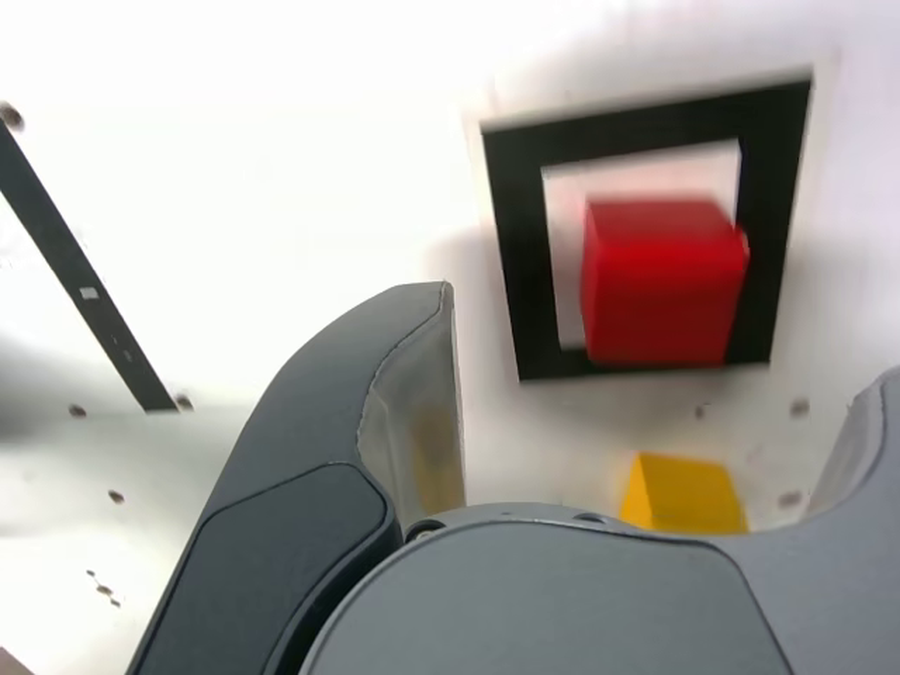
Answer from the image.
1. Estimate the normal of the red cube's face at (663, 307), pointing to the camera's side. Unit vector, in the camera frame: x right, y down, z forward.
[-0.10, 0.59, -0.80]
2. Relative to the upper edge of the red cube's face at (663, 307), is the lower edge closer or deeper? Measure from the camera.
deeper
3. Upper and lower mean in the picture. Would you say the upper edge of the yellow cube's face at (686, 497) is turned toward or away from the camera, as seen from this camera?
away
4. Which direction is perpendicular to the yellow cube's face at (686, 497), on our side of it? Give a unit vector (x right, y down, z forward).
[0.04, -0.80, -0.60]
